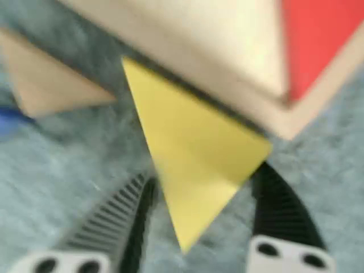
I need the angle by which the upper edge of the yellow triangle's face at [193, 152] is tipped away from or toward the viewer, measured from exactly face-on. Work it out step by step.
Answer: Normal (right, down, forward): x=-0.08, y=0.39, z=-0.92
Result: 27° toward
